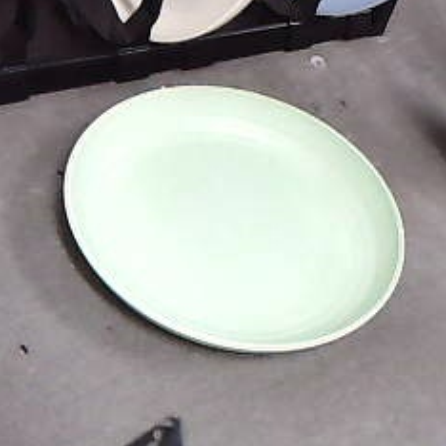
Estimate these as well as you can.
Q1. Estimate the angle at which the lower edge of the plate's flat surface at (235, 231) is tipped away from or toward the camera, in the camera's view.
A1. 39 degrees toward the camera

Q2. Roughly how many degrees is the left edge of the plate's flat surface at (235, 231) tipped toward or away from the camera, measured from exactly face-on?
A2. 15 degrees toward the camera

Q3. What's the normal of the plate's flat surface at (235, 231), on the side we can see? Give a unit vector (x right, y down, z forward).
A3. [0.19, -0.62, -0.76]

